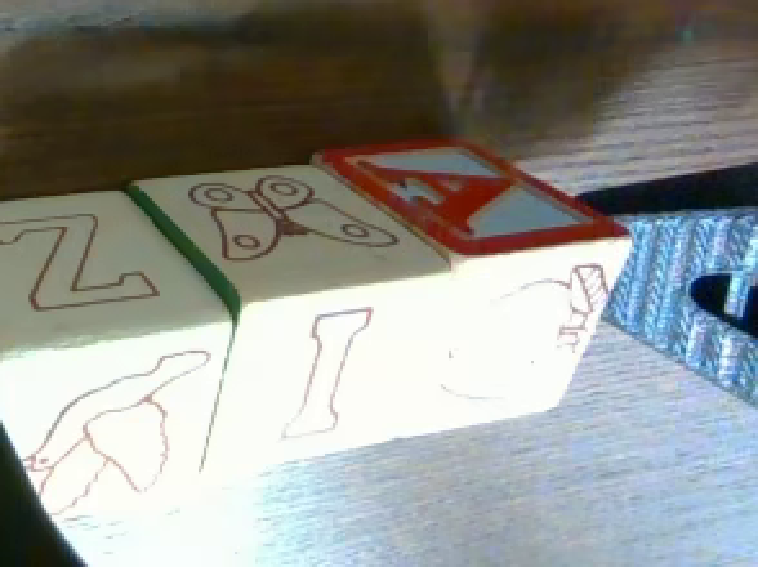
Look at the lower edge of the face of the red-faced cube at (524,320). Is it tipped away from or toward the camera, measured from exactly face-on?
away from the camera
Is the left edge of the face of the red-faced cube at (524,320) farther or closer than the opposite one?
closer
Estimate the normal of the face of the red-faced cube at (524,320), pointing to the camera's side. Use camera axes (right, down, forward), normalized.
[0.63, 0.51, -0.58]
